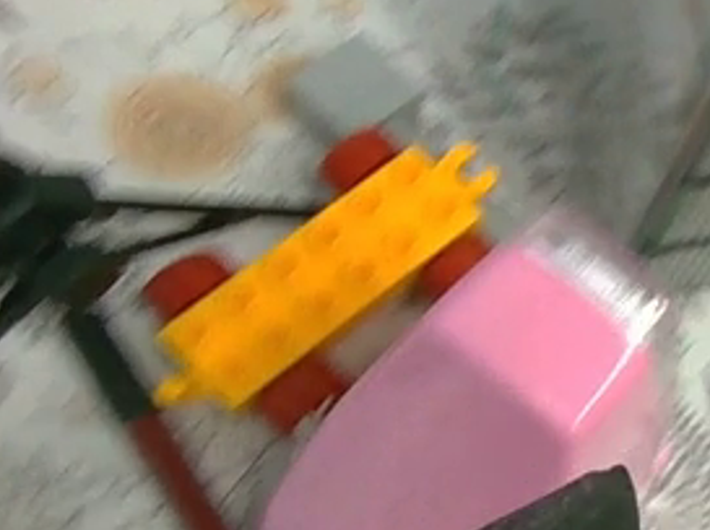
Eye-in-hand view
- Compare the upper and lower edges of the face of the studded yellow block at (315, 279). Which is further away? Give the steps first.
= Normal (right, down, forward): (-0.11, -0.18, -0.98)
Result: The upper edge
